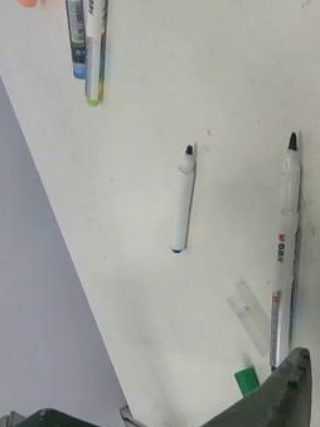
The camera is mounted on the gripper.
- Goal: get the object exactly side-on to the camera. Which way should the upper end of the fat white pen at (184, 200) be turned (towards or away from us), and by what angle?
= turn it away from us by 43 deg
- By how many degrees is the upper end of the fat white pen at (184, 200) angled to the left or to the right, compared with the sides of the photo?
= right by 7 deg
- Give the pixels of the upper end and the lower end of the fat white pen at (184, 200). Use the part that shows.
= (191, 145) and (178, 253)
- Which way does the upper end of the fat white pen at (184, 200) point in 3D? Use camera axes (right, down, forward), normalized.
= (0.07, -0.72, -0.69)
